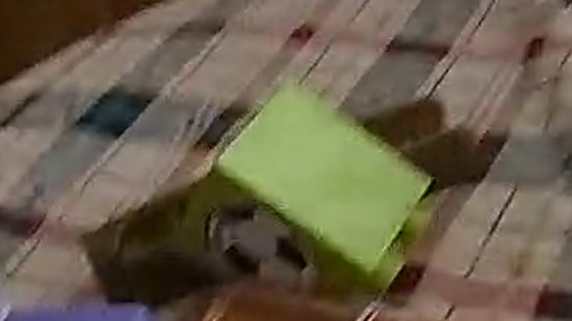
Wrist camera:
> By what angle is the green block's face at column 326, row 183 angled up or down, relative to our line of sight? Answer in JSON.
{"direction": "up", "degrees": 34}
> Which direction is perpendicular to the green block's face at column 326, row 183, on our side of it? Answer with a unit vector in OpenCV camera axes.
[0.32, -0.55, -0.78]
